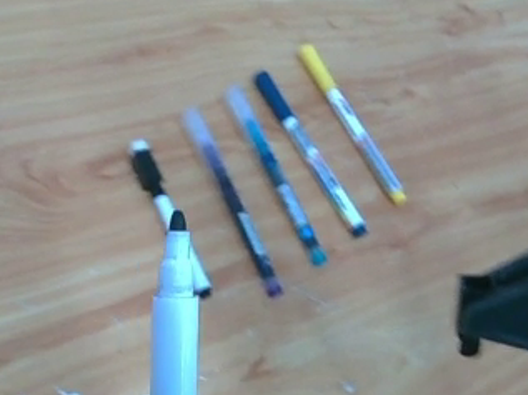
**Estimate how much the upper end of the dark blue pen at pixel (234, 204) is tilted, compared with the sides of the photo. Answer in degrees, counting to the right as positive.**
-26

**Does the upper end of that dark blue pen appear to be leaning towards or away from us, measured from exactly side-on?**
away

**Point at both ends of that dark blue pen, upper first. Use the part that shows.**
(188, 109) and (279, 294)

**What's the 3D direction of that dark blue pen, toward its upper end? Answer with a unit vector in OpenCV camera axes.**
x=-0.43, y=-0.84, z=0.32

